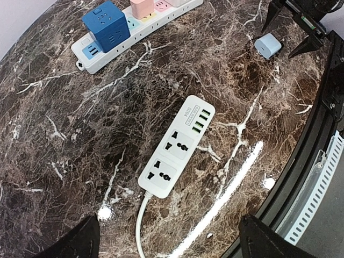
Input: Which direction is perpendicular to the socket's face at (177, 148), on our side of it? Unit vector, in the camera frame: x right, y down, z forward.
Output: (0.00, -0.21, -0.98)
